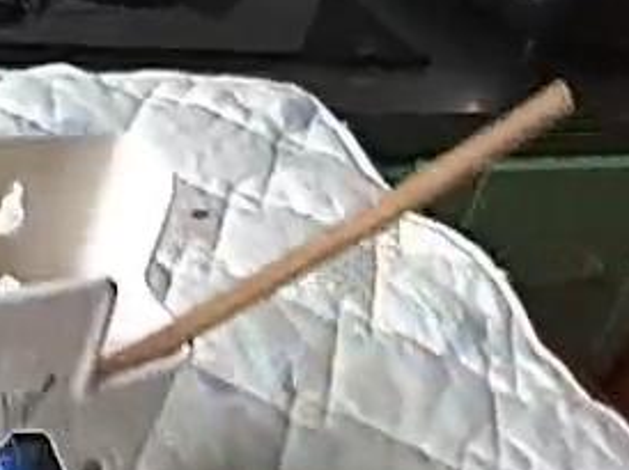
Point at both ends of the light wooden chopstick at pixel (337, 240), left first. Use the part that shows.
(95, 378) and (572, 92)
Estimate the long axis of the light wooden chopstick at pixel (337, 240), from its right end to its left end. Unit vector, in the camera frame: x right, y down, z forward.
(-0.85, 0.49, 0.17)
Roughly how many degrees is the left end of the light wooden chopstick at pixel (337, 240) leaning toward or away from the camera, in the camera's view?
Away from the camera by 10 deg.
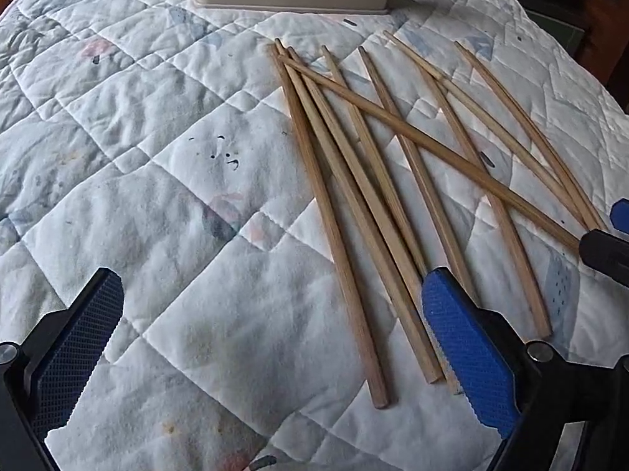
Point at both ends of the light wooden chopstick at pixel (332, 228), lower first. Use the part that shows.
(382, 408) and (275, 48)
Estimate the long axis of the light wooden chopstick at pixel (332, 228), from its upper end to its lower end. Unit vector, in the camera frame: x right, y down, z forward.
(0.23, 0.85, -0.48)
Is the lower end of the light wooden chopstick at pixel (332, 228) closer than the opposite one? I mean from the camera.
Yes.
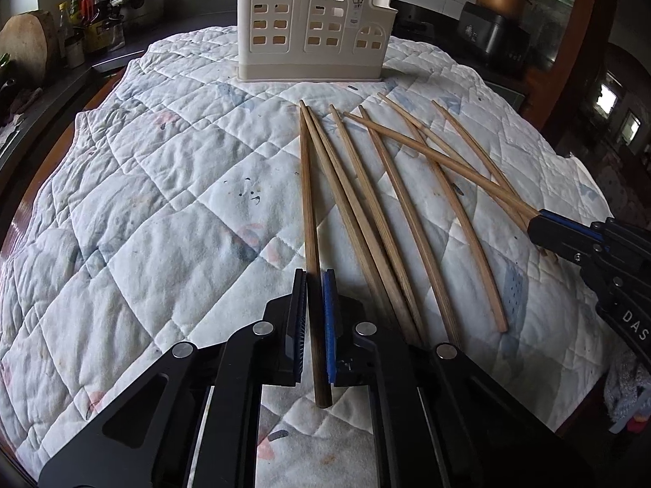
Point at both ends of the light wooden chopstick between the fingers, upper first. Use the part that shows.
(302, 111) and (323, 407)
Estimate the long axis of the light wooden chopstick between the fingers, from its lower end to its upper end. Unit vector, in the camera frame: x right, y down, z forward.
(-0.09, -0.85, 0.53)
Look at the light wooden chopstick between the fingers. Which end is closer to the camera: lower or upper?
The lower end.
